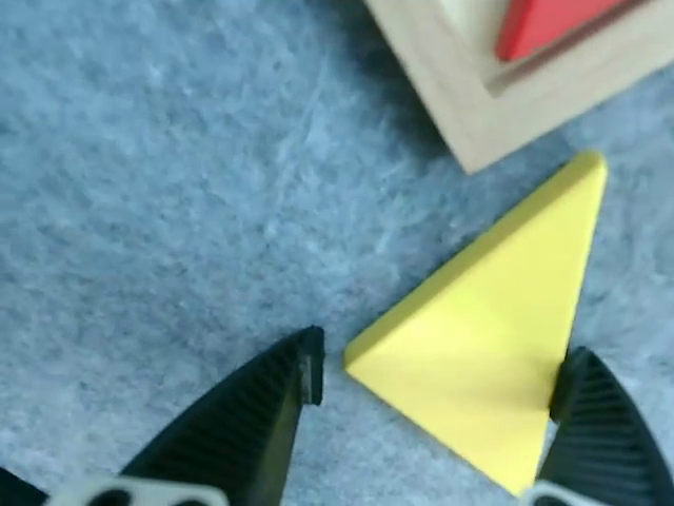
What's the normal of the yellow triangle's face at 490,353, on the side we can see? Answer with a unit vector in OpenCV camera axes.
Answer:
x=-0.03, y=0.45, z=-0.89
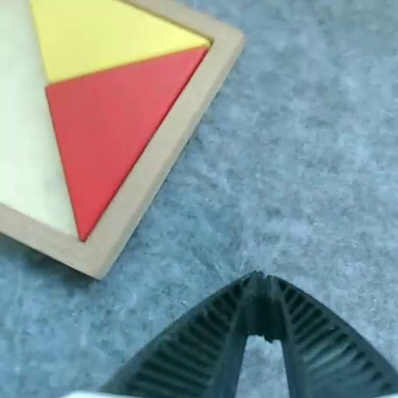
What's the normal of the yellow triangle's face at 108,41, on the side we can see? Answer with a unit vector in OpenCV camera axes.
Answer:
x=-0.14, y=-0.24, z=-0.96
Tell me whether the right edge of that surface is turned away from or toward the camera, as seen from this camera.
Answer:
toward
